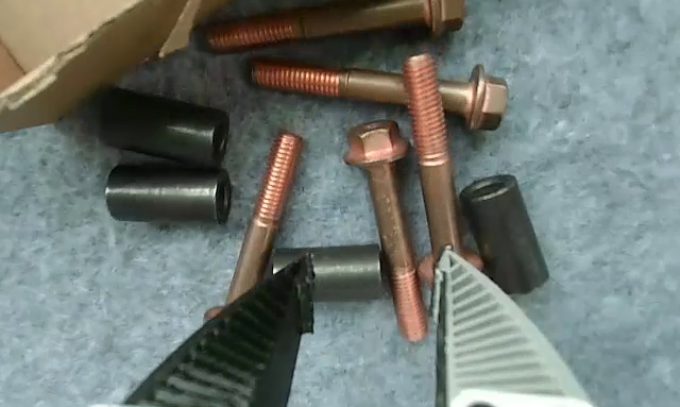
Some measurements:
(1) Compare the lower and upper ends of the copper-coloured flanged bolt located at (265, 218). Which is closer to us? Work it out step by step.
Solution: Ends: lower (237, 306); upper (292, 134)
Axis, upper to lower (right, down, forward): (-0.32, 0.94, 0.16)
Result: upper
